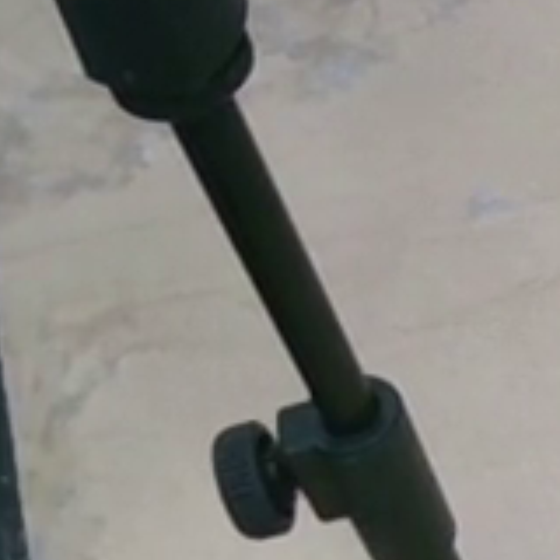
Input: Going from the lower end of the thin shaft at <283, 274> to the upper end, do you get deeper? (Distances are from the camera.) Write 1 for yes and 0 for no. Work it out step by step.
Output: Ends: upper <203, 109>; lower <360, 429>
Axis, lower to upper (right, down, forward): x=-0.32, y=-0.67, z=-0.67
Result: 0
